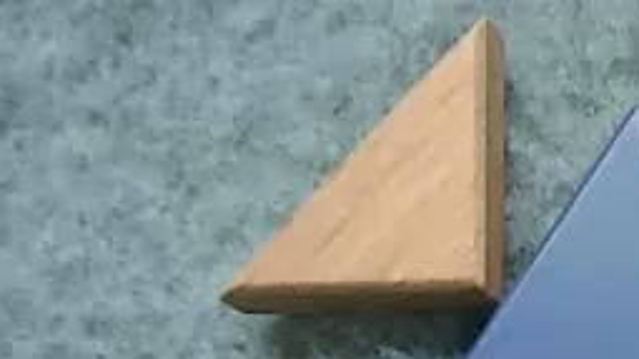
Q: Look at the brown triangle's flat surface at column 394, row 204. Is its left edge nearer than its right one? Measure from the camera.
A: No
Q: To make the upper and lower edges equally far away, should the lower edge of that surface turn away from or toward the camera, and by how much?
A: Turn it 26 degrees away from the camera
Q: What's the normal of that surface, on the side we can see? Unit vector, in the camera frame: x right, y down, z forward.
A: x=-0.43, y=-0.41, z=-0.80
